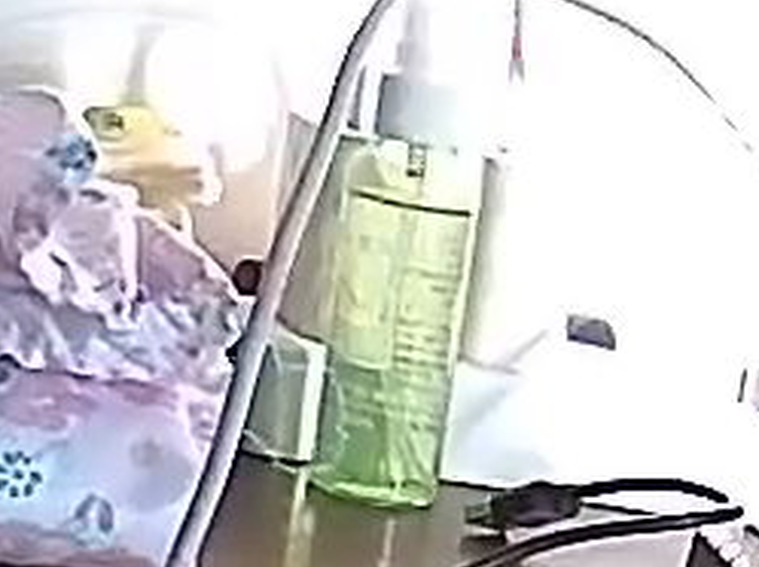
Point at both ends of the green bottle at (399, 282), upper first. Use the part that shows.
(428, 61) and (366, 505)

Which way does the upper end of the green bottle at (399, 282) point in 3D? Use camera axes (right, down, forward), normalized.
x=0.16, y=-0.99, z=0.05

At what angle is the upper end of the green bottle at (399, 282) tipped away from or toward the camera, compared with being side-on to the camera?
3 degrees away from the camera

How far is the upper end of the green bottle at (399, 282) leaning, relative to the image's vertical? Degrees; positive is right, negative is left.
8

